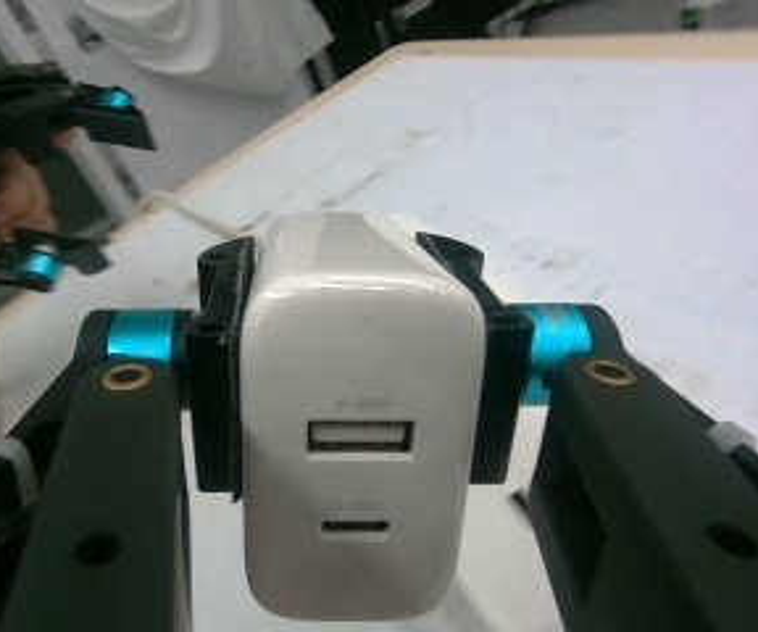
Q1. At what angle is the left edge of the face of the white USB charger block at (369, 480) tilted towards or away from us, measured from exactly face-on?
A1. towards us by 7°

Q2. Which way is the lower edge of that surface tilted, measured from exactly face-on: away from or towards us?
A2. away from us

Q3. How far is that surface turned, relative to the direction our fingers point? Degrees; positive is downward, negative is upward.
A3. 0

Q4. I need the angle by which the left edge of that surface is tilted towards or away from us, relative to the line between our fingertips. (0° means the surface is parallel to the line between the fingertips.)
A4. away from us by 1°

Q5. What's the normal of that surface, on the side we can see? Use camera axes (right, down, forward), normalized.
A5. (0.13, 0.31, -0.94)

